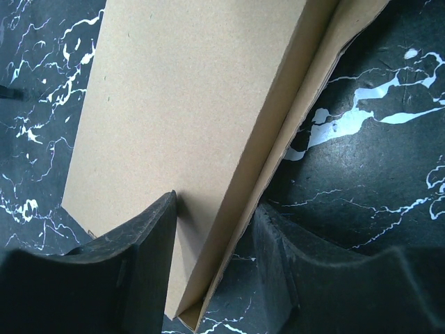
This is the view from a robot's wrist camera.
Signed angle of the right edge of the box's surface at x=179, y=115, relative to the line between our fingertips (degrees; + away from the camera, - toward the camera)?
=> -33
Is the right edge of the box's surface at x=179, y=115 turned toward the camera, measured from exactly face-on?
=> Yes
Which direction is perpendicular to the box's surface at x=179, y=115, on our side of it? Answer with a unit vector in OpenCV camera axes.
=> [-0.53, 0.06, -0.85]
